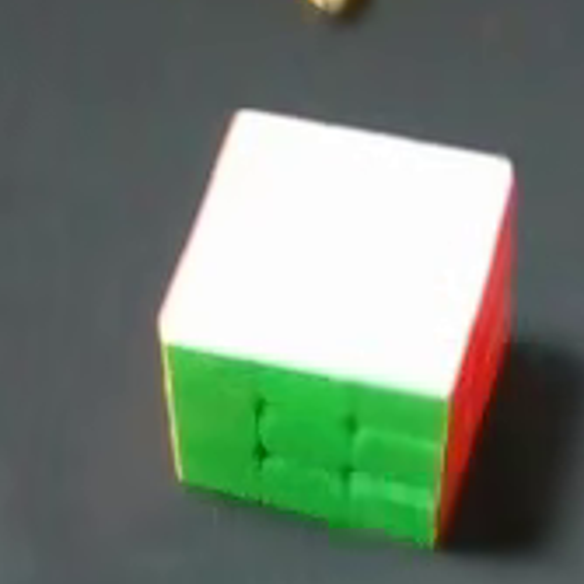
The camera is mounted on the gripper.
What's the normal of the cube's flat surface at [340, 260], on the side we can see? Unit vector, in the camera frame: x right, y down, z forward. x=-0.03, y=-0.59, z=-0.80
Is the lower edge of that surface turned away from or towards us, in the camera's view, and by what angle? towards us by 37°
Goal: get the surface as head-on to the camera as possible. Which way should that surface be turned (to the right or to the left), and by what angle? turn it to the right by 1°
